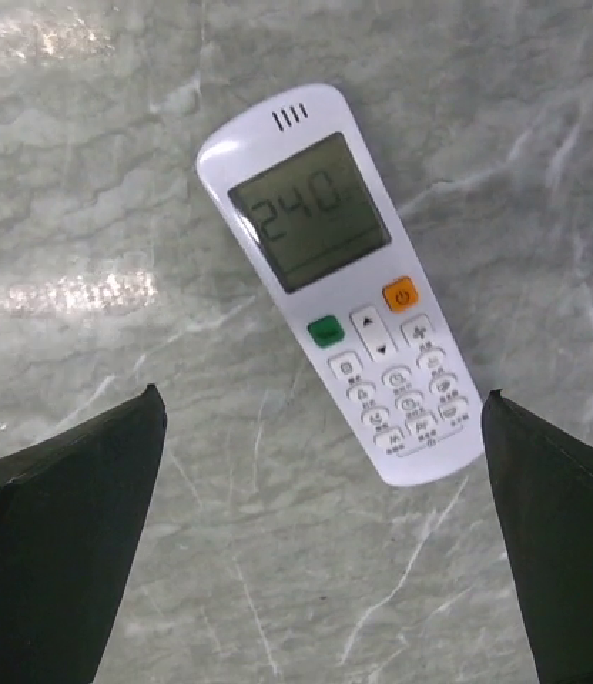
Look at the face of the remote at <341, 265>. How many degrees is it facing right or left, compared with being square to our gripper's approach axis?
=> Right by 8 deg.
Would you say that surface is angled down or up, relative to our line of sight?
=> Down.
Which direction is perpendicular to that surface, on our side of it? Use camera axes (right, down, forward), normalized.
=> x=0.04, y=0.44, z=-0.90
